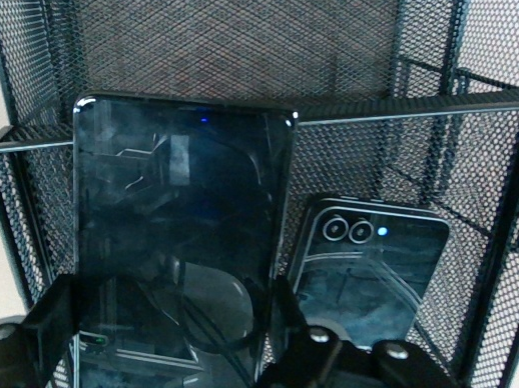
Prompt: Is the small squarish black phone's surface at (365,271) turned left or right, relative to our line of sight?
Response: right

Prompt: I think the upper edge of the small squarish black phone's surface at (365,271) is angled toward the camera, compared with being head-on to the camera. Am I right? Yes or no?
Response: yes

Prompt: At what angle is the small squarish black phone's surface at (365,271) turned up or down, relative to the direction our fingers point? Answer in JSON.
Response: {"direction": "down", "degrees": 11}

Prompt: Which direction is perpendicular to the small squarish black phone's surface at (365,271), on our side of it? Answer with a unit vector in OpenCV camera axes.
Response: (0.19, 0.40, -0.89)

